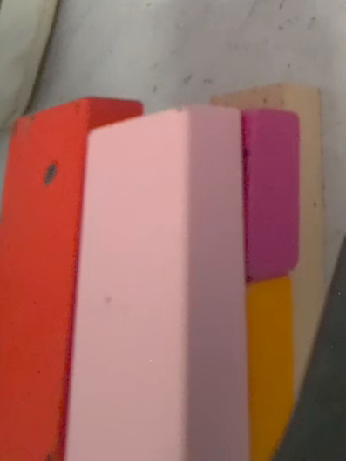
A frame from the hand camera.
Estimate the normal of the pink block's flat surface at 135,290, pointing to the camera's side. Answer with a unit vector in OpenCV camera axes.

x=-0.74, y=0.04, z=-0.68

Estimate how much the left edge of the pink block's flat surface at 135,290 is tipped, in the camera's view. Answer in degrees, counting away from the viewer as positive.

50

